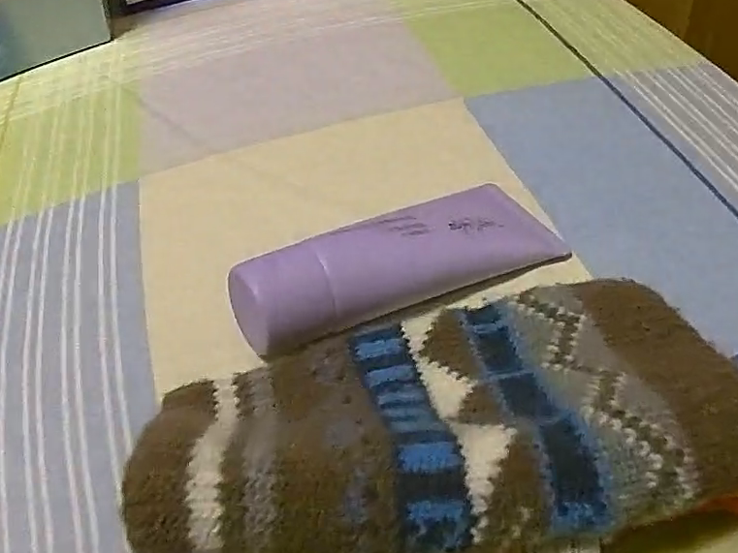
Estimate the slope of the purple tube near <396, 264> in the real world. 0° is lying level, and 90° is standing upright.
11 deg.
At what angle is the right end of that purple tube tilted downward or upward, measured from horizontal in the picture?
Up by 18 deg.
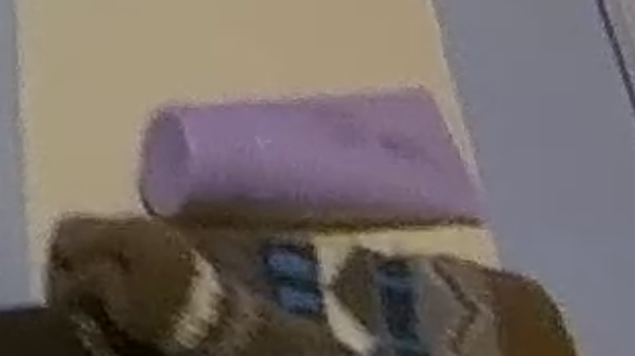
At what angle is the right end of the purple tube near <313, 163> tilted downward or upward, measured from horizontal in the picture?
Up by 2 deg.
